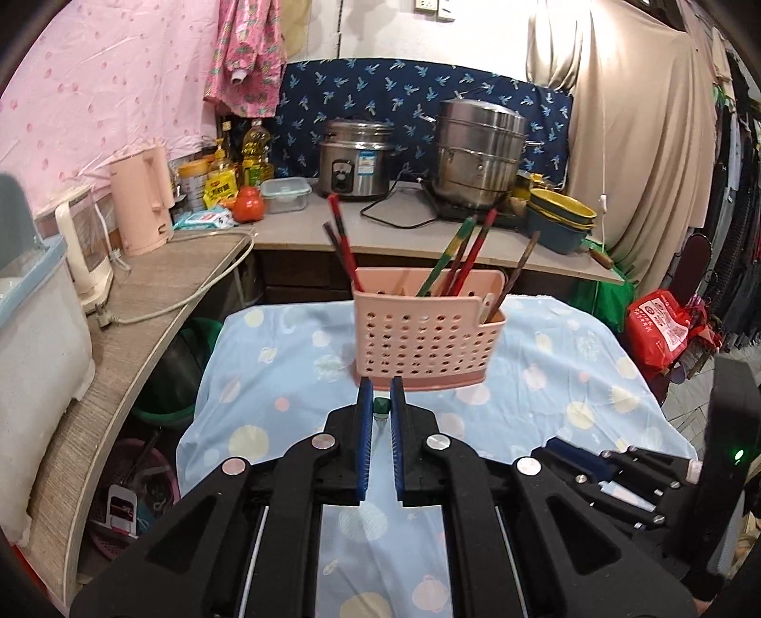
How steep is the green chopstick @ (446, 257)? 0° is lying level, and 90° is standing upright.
68°
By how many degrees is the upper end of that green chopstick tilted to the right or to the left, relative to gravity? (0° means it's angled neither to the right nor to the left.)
right by 21°
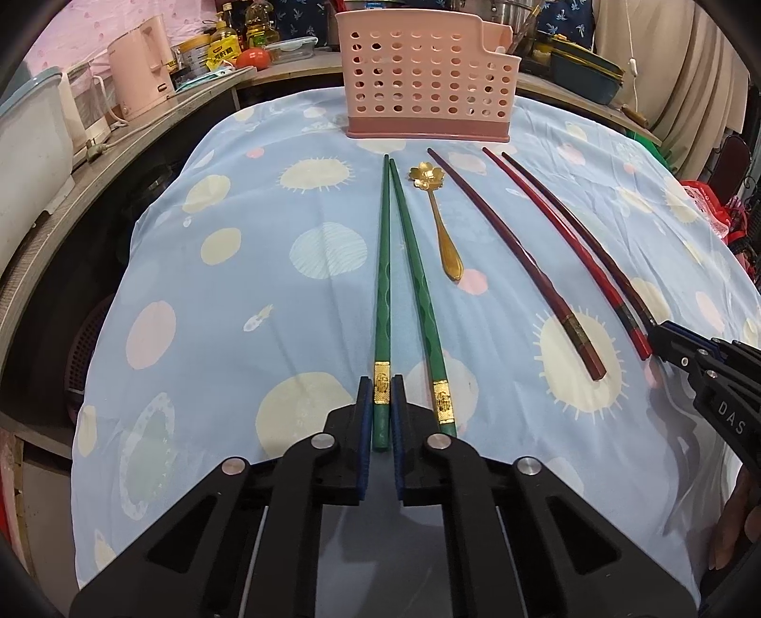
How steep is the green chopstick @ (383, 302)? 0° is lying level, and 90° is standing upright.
1°
